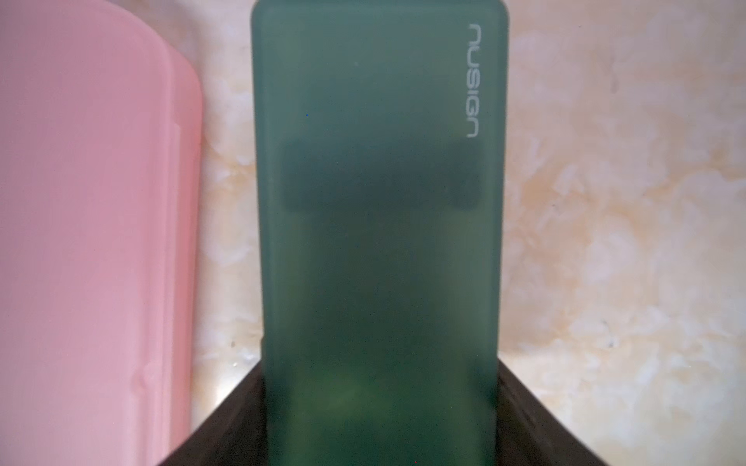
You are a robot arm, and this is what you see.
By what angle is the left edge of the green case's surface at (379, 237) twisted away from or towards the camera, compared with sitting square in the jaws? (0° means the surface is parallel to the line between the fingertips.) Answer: 0 deg
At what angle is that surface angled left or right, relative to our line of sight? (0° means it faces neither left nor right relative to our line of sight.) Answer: Right by 1 deg
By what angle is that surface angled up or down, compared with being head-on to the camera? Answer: Down by 6 deg
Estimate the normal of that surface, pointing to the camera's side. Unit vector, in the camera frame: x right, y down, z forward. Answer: x=-0.01, y=0.09, z=-1.00
